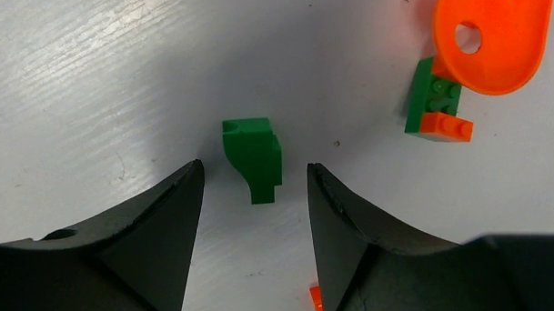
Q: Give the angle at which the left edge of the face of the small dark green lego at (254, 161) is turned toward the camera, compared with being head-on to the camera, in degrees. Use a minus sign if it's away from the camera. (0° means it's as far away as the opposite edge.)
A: 3
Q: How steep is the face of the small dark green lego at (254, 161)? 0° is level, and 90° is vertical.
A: 3 deg
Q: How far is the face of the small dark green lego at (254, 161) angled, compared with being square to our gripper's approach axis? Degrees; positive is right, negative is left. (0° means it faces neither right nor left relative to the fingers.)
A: 6
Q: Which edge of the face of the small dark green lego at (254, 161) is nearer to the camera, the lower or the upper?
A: upper
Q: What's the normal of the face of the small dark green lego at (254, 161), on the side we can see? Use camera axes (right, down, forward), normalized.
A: x=0.10, y=0.43, z=-0.90
